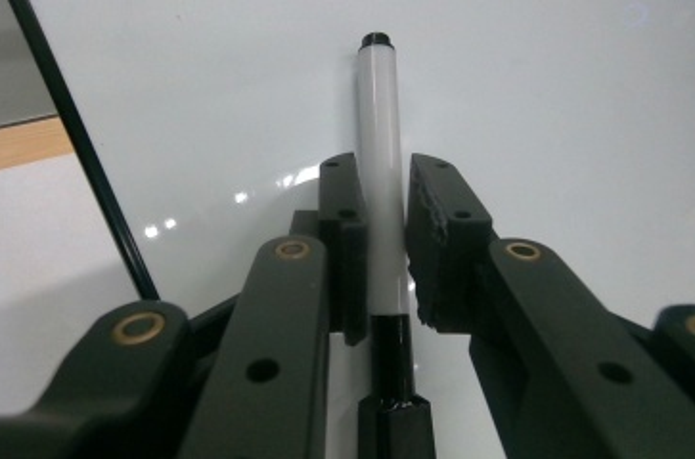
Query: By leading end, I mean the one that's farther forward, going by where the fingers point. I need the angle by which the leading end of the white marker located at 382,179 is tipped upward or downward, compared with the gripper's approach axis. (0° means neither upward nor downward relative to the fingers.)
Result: Up by 67 degrees.
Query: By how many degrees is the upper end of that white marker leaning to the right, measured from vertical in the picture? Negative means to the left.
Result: -4
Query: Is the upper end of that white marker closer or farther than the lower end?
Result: Farther.
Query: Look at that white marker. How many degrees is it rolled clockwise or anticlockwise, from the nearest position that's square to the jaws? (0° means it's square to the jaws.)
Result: Anticlockwise by 4 degrees.
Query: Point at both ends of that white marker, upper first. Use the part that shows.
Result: 372,33 and 392,314
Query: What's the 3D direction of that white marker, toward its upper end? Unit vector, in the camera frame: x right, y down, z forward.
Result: (-0.06, -0.99, 0.10)
